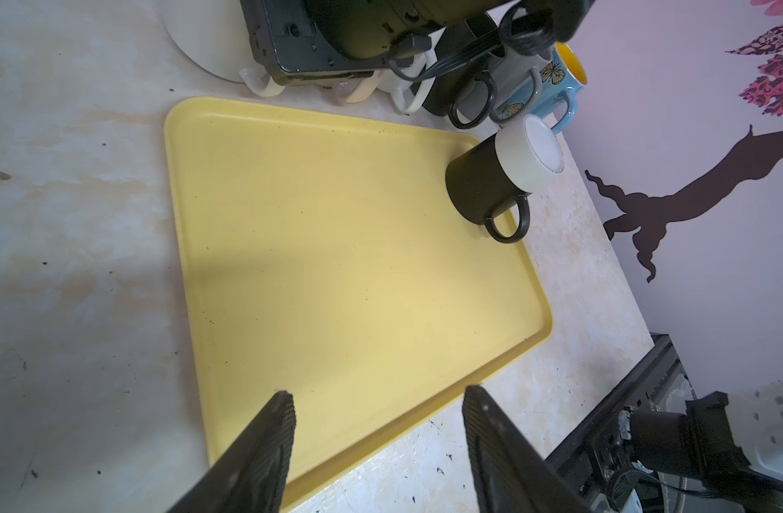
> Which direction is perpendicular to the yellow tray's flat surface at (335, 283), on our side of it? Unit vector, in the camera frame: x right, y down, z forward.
(0.55, -0.30, -0.78)
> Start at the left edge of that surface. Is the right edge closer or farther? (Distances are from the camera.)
farther
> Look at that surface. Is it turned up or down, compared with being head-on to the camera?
up
